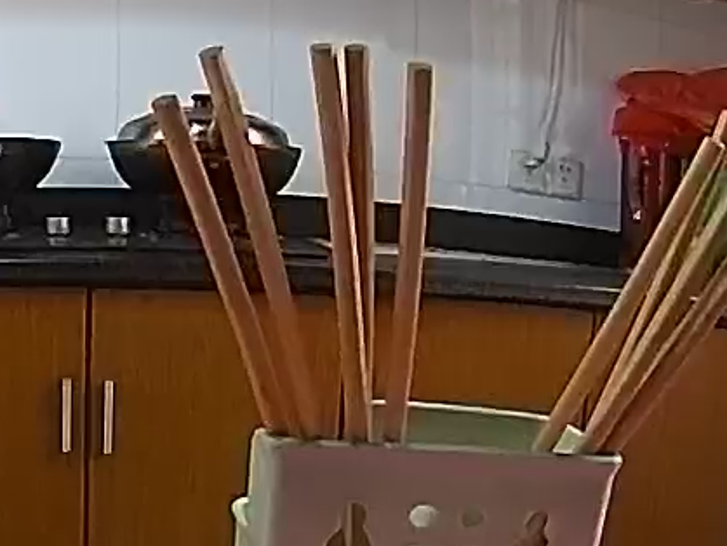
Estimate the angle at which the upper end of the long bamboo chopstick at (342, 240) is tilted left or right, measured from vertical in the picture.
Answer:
Left by 4 degrees
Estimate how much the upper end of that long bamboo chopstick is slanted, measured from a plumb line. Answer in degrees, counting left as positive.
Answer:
7
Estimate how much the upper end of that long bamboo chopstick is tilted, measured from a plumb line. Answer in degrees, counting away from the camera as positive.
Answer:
-21
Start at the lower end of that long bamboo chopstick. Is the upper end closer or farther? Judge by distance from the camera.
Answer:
Closer
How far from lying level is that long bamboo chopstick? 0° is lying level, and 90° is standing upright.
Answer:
68 degrees
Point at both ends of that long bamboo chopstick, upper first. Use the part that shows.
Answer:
(323, 42) and (354, 440)
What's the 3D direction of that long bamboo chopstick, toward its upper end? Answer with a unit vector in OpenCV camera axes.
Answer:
x=-0.04, y=-0.92, z=-0.40
